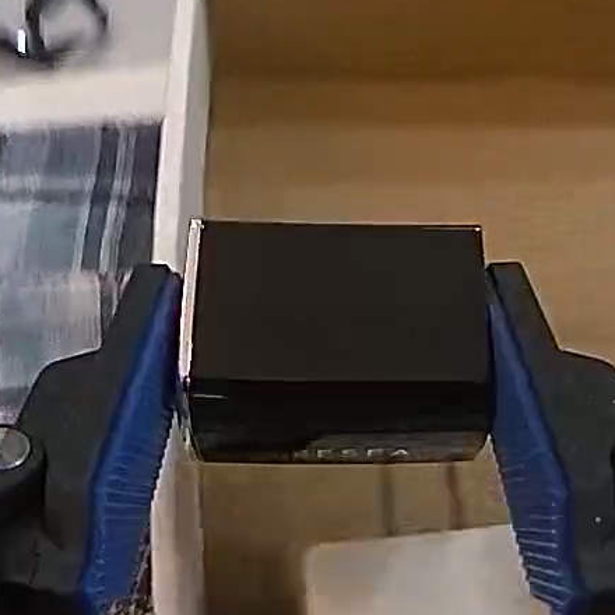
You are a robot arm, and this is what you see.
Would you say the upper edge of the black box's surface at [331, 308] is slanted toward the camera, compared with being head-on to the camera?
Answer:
Nope.
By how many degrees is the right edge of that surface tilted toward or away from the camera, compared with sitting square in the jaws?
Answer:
2° away.
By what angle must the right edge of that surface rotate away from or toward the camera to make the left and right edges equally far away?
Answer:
Turn it 3° toward the camera.
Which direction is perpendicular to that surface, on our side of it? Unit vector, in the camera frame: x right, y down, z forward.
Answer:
[0.03, -0.50, -0.86]
